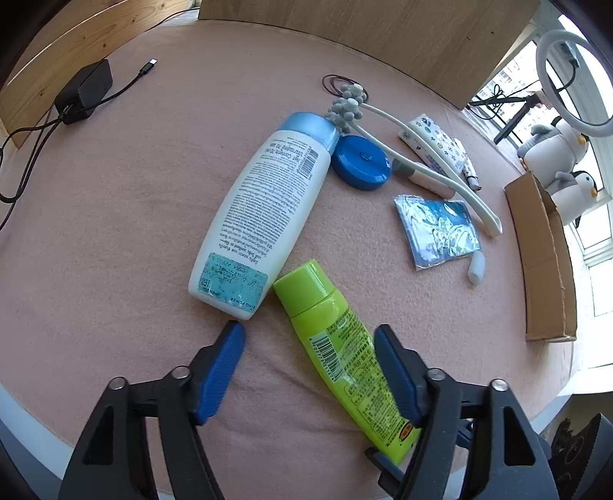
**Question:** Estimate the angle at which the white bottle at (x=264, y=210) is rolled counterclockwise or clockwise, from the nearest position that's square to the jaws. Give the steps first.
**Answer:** Ends: upper (x=317, y=114); lower (x=220, y=310)
Axis, lower to upper (right, down, forward): [0.33, -0.88, 0.33]
Fingers: [0.00, -0.21, 0.98]
Result: 23 deg CW

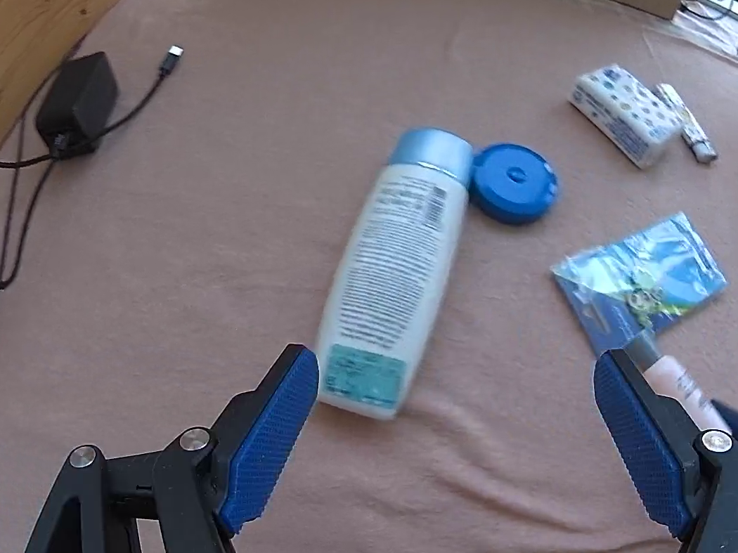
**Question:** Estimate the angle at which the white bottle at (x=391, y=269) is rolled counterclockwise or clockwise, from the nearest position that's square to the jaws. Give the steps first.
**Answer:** Ends: upper (x=438, y=128); lower (x=349, y=410)
Axis, lower to upper (right, down, forward): [0.30, -0.89, 0.35]
Fingers: [0.18, -0.36, 0.92]
Result: 18 deg CW

